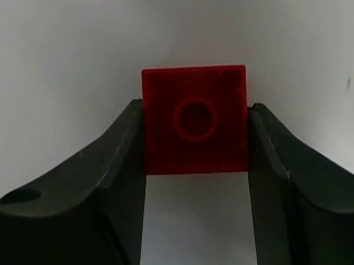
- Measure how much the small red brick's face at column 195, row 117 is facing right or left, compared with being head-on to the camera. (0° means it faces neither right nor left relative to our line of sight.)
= left by 2 deg
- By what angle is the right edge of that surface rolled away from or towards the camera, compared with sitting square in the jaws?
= towards the camera by 1 deg
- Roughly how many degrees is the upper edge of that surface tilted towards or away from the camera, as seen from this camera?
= towards the camera by 7 deg
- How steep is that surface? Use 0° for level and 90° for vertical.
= 5 deg
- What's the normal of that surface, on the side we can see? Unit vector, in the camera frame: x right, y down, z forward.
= x=-0.07, y=0.15, z=-0.99
